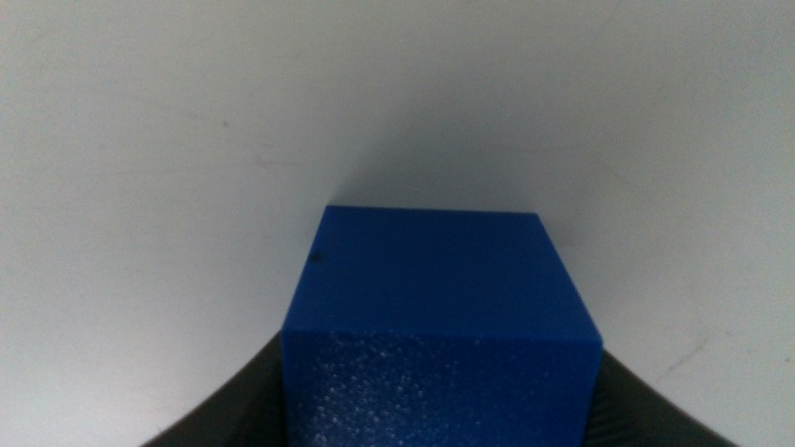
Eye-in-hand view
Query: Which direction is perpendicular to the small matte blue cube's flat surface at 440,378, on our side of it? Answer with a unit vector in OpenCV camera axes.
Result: (0.01, 0.38, -0.92)
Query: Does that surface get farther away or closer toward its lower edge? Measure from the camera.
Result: Farther away
